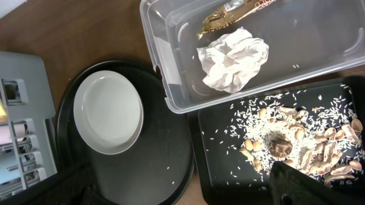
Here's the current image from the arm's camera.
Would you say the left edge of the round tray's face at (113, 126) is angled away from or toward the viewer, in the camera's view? Away from the viewer.
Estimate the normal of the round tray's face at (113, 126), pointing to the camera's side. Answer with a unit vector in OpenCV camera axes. [-0.30, 0.07, -0.95]
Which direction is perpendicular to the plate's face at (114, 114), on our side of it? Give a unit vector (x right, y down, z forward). [-0.29, 0.07, -0.95]
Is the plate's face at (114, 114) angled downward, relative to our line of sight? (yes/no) Yes.
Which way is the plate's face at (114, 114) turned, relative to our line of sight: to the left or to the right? To the left.
